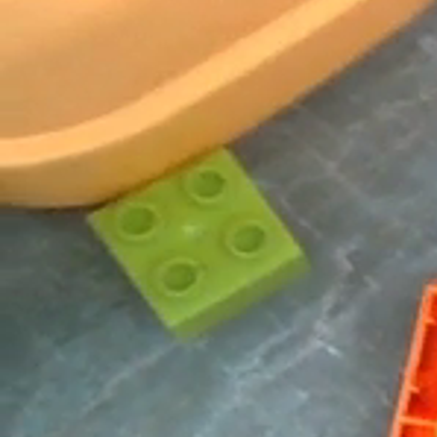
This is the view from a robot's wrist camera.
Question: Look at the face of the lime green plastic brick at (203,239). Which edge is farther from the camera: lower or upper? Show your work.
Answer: Normal (right, down, forward): (-0.13, -0.29, -0.95)
Result: Upper

